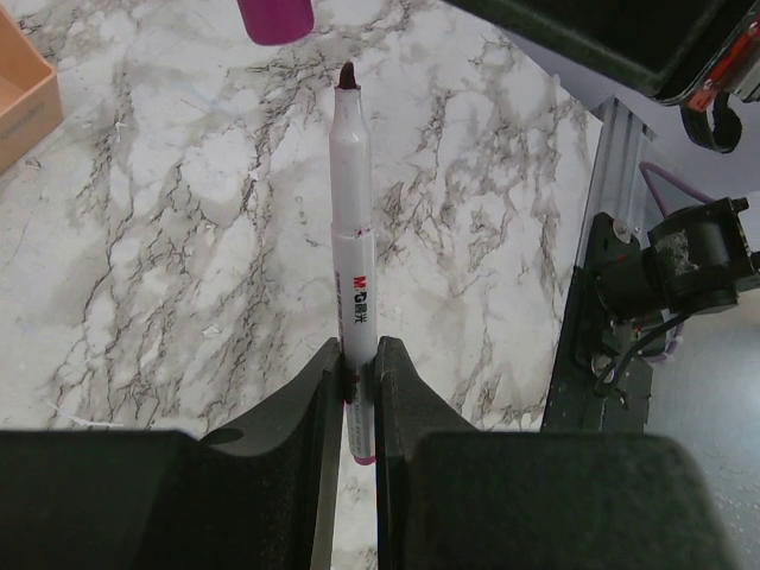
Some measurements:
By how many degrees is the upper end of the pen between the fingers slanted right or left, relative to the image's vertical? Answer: 3 degrees left
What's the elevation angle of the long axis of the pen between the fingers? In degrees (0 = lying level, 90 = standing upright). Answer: 45 degrees
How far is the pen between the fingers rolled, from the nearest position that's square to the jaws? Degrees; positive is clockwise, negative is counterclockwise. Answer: 0
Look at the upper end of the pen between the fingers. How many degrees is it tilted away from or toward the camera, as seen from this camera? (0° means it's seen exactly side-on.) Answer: 37 degrees toward the camera
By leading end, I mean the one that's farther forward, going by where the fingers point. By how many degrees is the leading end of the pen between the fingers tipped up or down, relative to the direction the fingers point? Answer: 73 degrees up
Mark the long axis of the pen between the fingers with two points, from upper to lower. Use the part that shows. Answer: [345, 62] and [364, 464]
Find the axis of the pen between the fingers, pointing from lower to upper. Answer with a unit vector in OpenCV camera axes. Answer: x=-0.01, y=-0.84, z=-0.54
